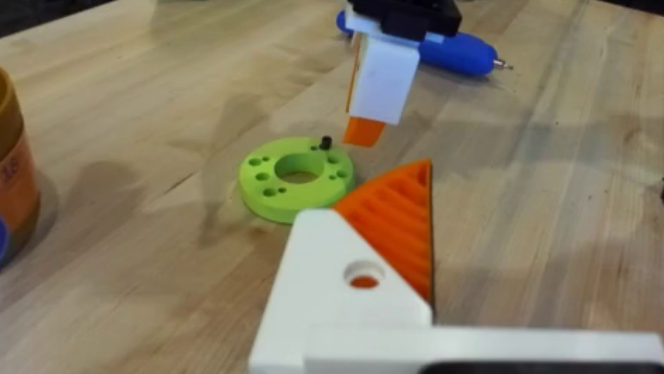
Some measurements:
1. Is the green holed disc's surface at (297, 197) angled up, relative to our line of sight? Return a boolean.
true
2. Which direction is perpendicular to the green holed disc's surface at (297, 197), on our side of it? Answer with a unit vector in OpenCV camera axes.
[0.03, -0.75, -0.66]
